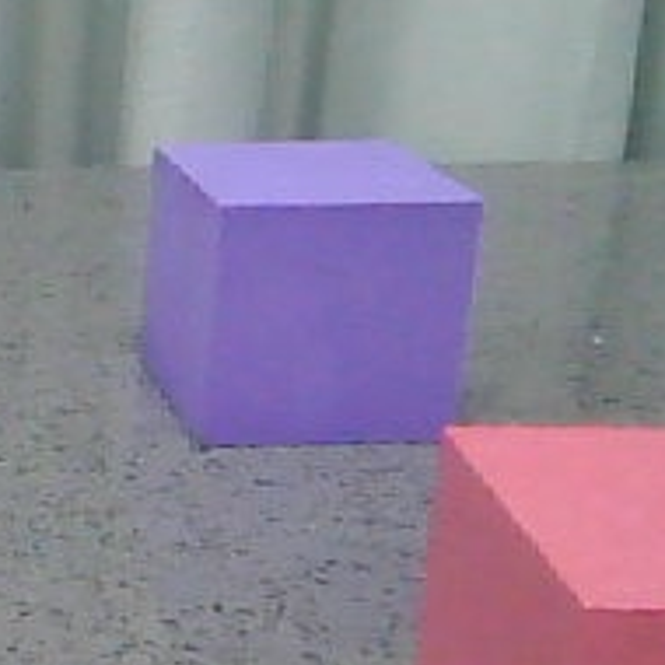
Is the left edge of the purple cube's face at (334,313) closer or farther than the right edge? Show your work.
Normal (right, down, forward): x=0.32, y=0.35, z=-0.88
Result: closer
